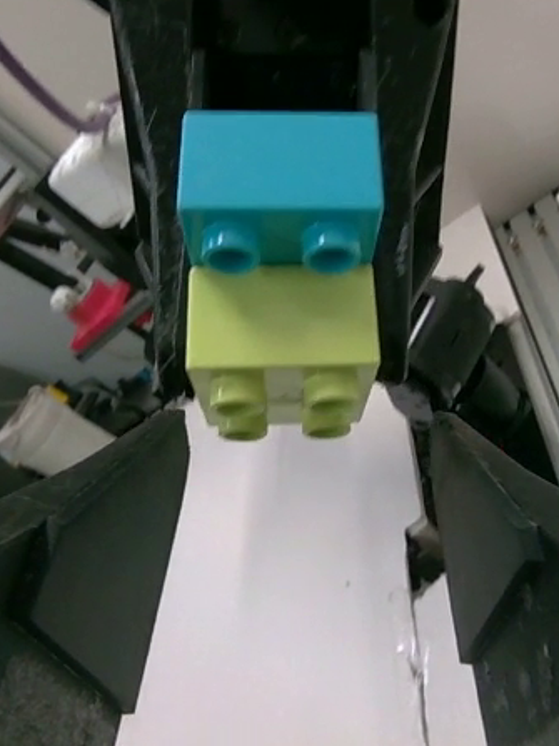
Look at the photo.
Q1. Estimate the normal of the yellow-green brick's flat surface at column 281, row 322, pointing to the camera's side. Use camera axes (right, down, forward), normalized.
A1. (-0.07, -0.30, -0.95)

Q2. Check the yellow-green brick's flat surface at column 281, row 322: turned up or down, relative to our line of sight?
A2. Up.

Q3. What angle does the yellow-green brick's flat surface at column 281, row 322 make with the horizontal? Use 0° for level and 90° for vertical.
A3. 49 degrees.

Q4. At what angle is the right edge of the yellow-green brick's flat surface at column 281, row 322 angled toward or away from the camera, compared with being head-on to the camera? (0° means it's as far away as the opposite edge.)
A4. Toward by 4 degrees.

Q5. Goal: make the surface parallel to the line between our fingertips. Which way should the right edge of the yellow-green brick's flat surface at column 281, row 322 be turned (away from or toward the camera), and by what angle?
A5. Turn it toward the camera by 1 degree.

